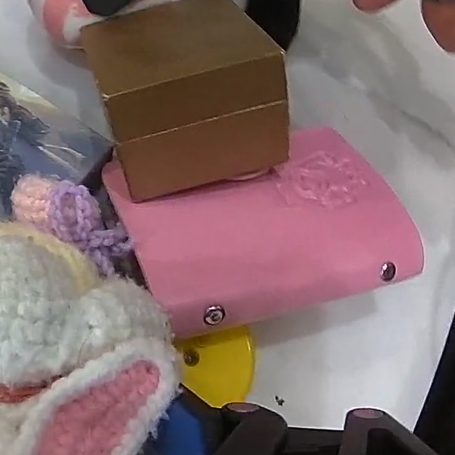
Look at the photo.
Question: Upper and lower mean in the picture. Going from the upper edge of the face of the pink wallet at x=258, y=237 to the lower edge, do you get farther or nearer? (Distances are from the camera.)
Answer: Nearer.

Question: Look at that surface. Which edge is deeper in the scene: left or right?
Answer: Right.

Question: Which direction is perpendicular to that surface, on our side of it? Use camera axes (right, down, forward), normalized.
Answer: [0.16, -0.70, -0.70]

